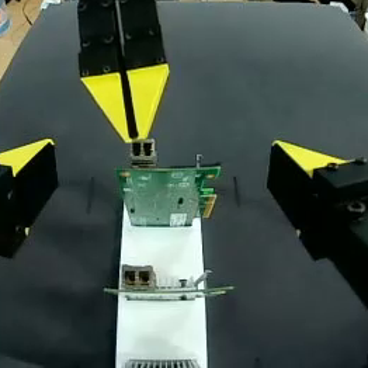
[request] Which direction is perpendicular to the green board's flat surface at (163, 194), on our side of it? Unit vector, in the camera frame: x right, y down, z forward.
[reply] x=0.05, y=0.91, z=-0.41
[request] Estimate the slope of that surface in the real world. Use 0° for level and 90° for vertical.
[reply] 90 deg.
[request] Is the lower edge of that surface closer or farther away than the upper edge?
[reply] Farther away.
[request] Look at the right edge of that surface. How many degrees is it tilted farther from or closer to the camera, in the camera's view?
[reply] 1 deg farther.
